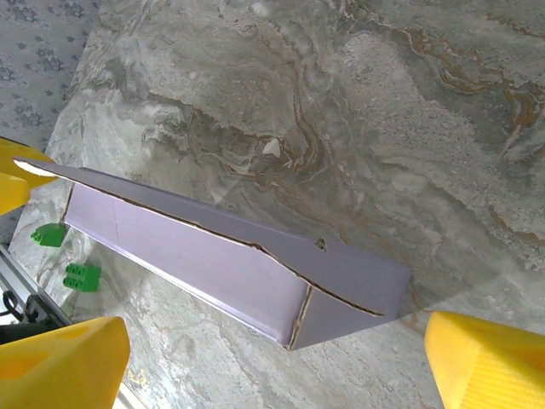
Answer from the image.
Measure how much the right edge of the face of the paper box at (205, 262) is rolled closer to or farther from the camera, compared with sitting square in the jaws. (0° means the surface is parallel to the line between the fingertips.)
Closer by 33°.
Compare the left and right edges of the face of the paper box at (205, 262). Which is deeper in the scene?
Left.
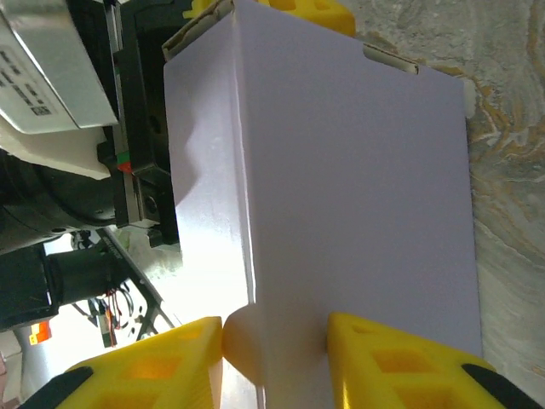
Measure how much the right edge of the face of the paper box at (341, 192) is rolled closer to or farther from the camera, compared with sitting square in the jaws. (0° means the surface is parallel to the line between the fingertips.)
Farther by 40°.
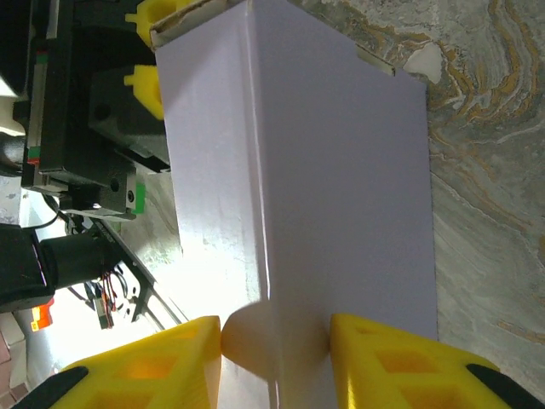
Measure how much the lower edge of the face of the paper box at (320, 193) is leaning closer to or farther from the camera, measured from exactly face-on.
Closer by 4°.
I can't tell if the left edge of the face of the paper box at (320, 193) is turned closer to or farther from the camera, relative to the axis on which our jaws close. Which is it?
Closer.
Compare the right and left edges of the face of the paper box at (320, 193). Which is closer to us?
Left.
